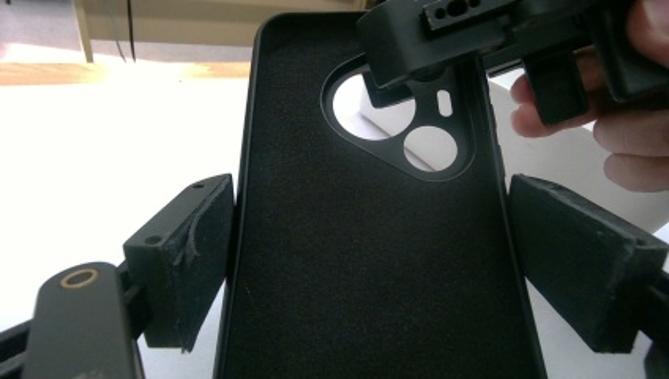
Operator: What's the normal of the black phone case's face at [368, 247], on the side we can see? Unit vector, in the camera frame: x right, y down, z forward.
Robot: (0.00, -0.44, -0.90)
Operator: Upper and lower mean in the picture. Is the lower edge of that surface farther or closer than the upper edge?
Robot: closer
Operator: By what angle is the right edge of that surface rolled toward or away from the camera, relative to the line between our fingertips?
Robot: 0°
